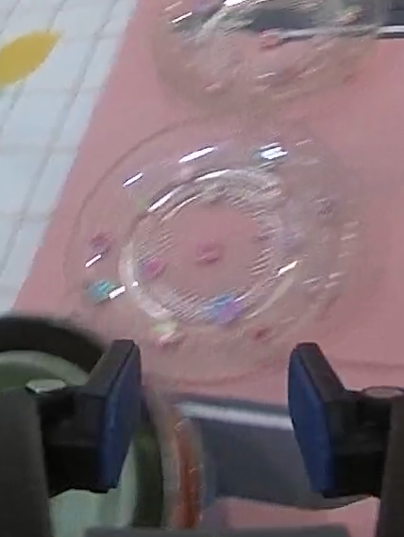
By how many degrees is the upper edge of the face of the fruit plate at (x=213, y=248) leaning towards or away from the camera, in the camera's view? Away from the camera by 30 degrees.
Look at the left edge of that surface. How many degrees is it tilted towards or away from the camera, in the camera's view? Away from the camera by 21 degrees.
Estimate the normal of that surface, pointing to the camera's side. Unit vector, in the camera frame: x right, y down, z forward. x=-0.33, y=-0.45, z=-0.83
